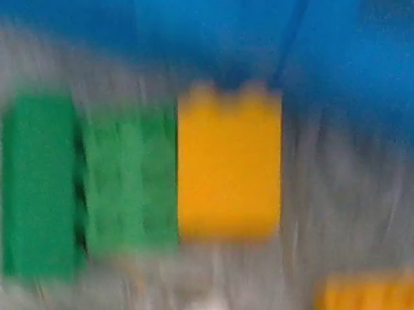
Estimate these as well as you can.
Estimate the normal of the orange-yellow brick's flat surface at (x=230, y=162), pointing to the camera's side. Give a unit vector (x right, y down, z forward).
x=0.02, y=-0.29, z=-0.96

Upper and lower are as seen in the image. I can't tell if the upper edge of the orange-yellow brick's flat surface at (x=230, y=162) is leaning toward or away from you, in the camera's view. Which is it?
Away

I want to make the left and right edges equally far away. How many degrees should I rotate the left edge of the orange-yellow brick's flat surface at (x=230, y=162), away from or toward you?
Turn it 4 degrees away from me

